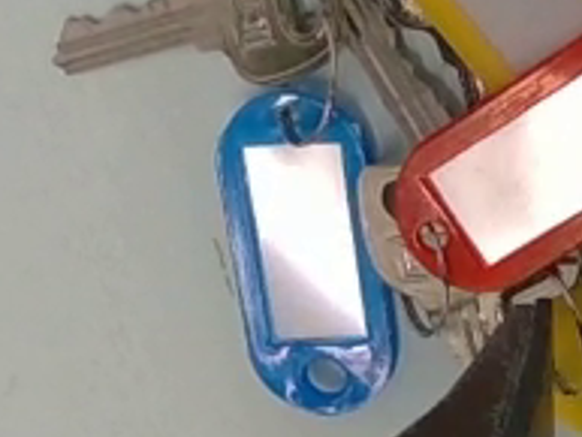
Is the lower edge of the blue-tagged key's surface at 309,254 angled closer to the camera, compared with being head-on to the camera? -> no
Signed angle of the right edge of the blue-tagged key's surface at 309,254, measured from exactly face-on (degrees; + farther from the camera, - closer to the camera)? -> -29
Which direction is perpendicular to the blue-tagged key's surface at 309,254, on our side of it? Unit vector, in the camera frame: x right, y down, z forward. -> (-0.46, 0.30, -0.83)
